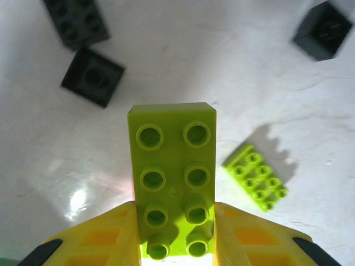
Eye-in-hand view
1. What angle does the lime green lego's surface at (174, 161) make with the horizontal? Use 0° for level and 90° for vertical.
7 deg
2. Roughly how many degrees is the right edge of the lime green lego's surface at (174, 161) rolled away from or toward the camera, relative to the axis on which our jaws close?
3 deg away
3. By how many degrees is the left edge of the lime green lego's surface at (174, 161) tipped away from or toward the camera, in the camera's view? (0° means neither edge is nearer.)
3 deg toward
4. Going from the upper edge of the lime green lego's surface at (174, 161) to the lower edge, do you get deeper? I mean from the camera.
yes
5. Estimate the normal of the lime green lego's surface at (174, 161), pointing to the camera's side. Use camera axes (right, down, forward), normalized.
(0.07, 0.20, -0.98)
